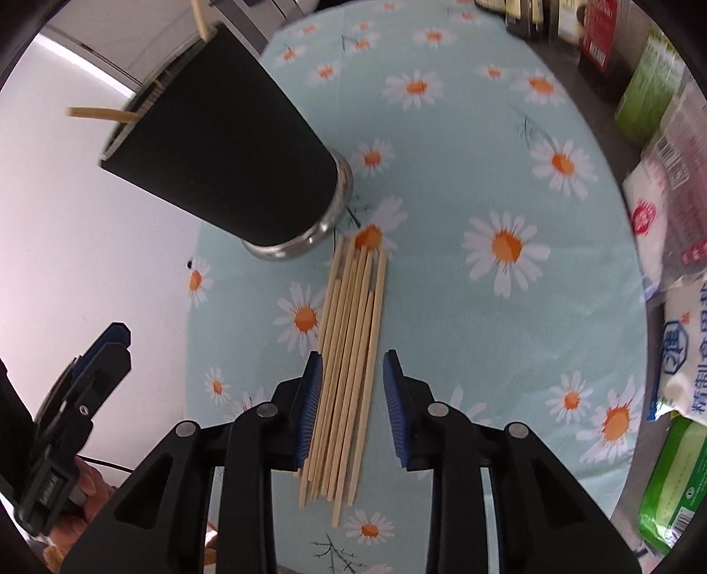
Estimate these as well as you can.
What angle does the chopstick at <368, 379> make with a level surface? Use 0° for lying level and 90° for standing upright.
0°.
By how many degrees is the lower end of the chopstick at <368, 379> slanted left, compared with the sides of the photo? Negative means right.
7
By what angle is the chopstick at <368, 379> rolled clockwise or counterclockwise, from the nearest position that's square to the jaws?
Clockwise by 7°.
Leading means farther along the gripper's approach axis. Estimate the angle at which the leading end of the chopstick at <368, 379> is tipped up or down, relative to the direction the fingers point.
Up by 67°.
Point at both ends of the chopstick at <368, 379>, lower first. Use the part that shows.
<350, 505> and <383, 250>
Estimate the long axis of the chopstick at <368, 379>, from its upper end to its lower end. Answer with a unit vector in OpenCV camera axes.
x=-0.12, y=0.98, z=-0.16
